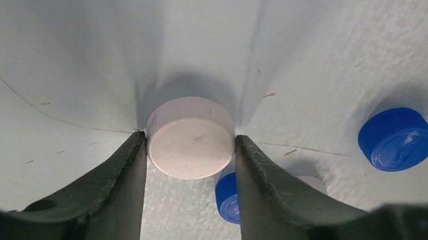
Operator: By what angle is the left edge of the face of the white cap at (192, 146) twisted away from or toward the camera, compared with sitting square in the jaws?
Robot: 2° toward
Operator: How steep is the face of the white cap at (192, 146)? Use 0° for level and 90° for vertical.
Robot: 6°
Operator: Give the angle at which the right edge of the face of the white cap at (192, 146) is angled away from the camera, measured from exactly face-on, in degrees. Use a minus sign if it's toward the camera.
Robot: 2
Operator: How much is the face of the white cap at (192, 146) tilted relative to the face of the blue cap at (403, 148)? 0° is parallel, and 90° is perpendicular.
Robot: 5°
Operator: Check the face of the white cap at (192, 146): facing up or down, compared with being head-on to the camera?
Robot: Down
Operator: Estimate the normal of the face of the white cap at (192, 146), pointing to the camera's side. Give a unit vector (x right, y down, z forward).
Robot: [0.07, 0.56, -0.83]
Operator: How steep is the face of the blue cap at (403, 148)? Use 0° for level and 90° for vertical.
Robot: 3°
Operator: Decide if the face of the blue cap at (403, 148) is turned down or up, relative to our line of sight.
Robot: Down
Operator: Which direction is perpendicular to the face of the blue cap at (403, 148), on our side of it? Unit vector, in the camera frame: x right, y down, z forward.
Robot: [0.03, 0.62, -0.78]
